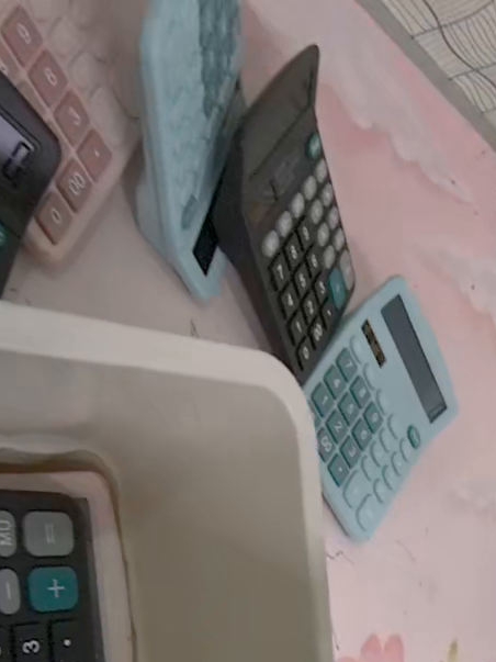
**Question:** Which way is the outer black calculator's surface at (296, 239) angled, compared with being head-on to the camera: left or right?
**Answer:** right

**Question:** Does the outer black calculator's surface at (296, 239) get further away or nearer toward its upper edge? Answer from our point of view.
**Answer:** further away

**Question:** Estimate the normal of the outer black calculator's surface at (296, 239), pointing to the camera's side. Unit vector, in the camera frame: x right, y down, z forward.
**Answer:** x=0.84, y=-0.10, z=-0.53

